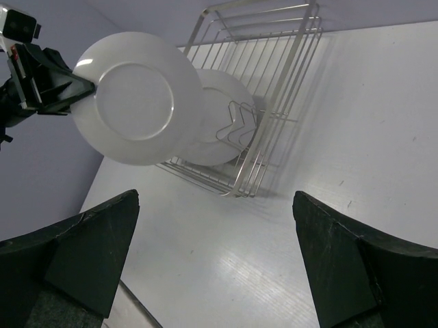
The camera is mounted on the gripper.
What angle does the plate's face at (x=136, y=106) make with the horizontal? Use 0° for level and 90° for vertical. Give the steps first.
Normal (right, down, forward): x=0.18, y=0.22, z=-0.96
Up: x=-0.61, y=-0.31, z=-0.73
Result: 59°
